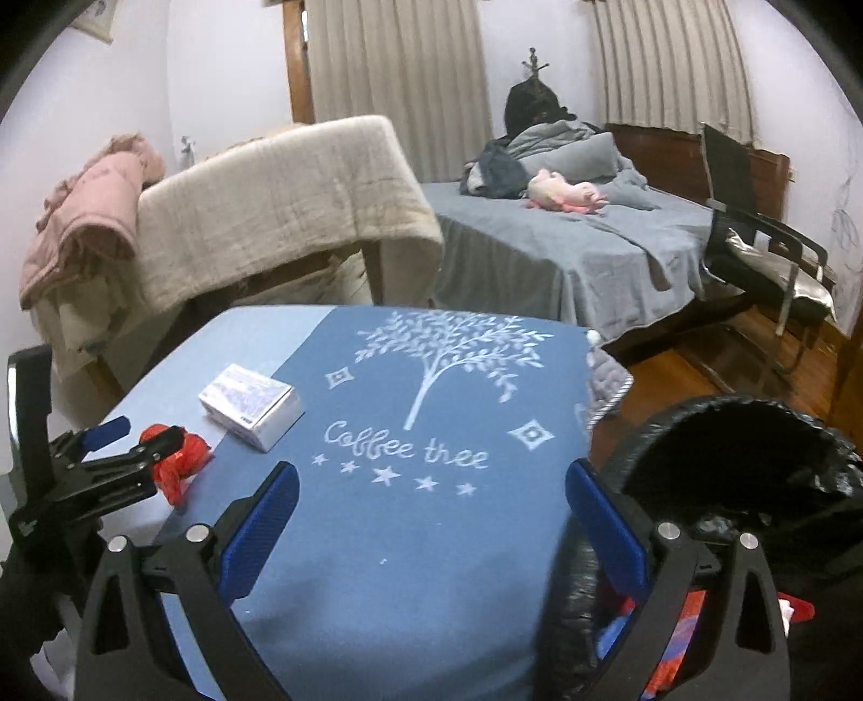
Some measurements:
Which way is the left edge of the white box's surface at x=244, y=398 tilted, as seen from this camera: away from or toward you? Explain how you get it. Normal (right, down, forward): x=-0.11, y=-0.79, z=-0.60
Result: away from me
